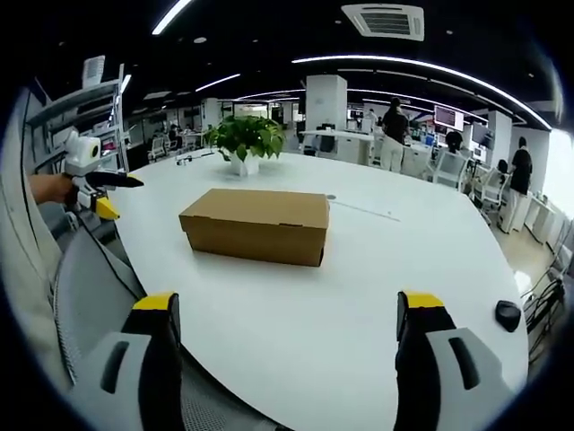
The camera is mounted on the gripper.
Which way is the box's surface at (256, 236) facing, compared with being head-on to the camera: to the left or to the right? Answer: To the left
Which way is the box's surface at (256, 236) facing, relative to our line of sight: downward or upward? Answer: Downward
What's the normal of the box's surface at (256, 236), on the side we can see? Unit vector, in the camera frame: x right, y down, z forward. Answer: x=-0.16, y=0.51, z=-0.84
